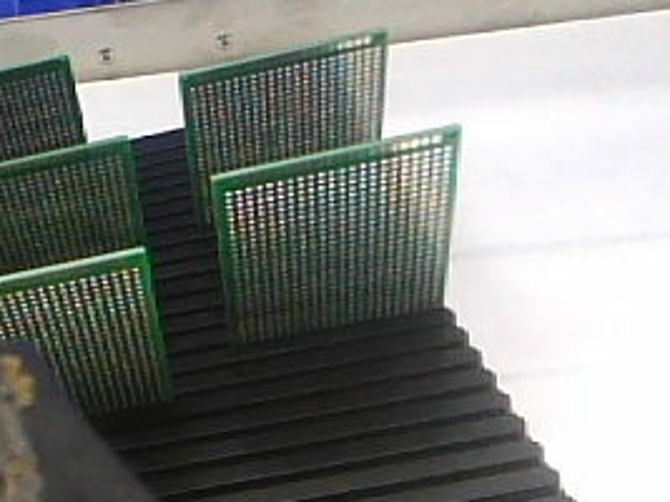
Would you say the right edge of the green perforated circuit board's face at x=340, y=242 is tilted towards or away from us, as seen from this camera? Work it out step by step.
Normal (right, down, forward): [0.35, 0.73, -0.59]
Result: Away from us
